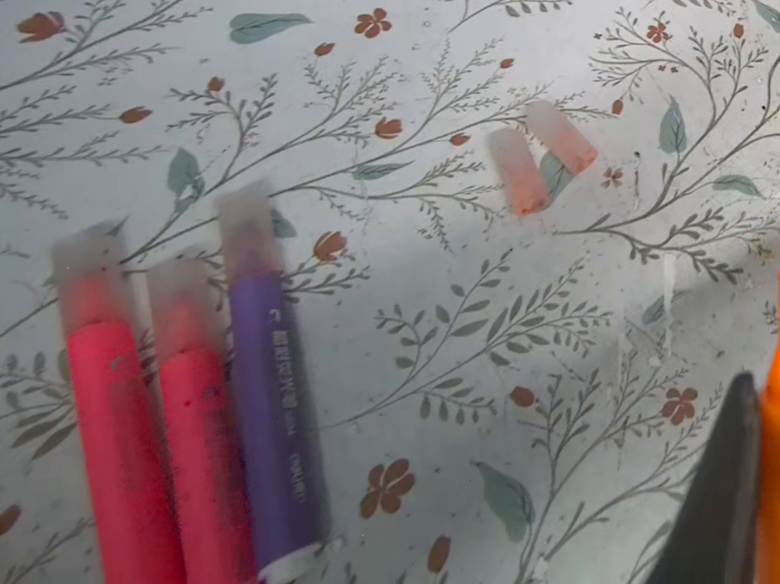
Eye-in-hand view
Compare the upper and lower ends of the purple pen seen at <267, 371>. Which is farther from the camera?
upper
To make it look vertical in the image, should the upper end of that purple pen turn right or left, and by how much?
turn it 7 degrees right
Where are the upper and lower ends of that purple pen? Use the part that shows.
<243, 185> and <293, 577>
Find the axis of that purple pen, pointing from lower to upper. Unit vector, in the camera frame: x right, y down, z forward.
[-0.25, -0.90, 0.36]
